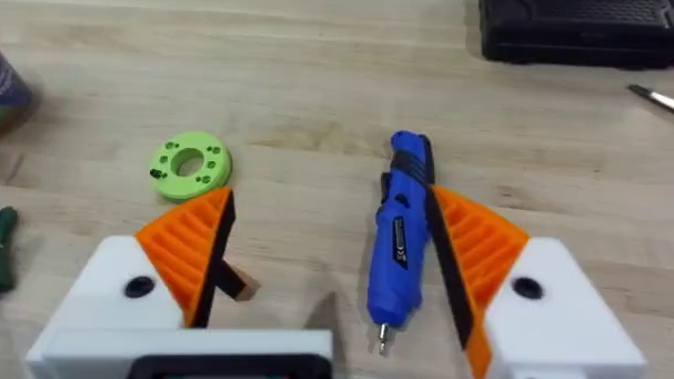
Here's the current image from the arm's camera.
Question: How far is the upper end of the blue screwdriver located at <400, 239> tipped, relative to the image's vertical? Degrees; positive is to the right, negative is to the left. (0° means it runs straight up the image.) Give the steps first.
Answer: Ends: upper <414, 132>; lower <385, 355>
Result: 8

